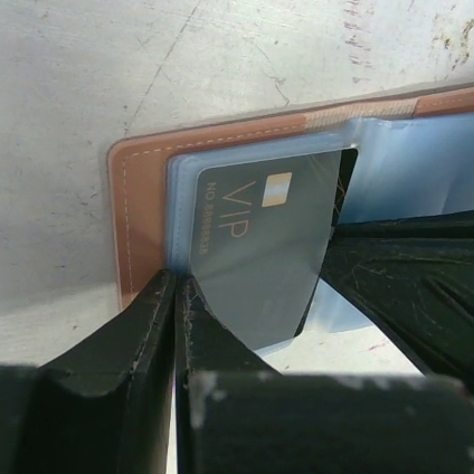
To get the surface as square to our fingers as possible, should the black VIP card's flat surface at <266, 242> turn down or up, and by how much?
turn it 15° down
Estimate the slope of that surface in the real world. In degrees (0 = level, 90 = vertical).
4°
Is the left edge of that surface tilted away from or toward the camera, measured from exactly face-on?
toward
